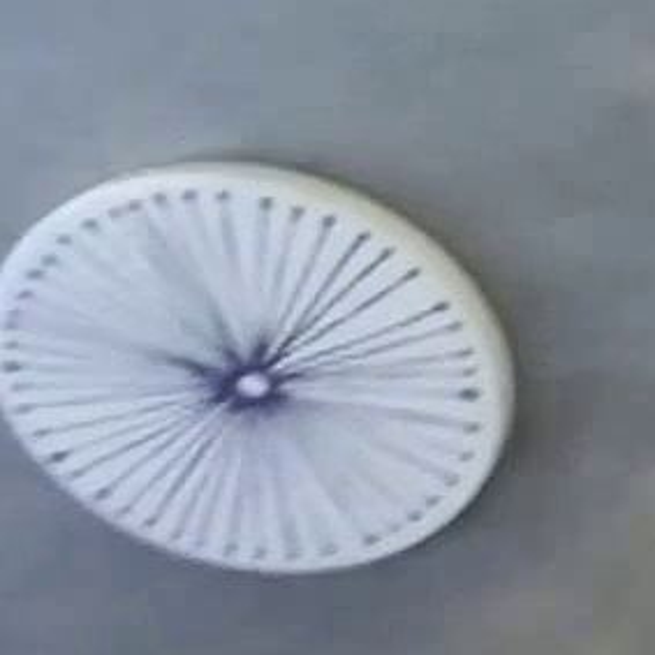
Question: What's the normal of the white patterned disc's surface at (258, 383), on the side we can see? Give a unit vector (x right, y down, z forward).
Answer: [-0.40, 0.50, -0.76]

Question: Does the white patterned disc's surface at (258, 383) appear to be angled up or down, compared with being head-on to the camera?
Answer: Down.

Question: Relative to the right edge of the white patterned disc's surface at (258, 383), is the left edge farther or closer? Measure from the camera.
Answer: Farther.

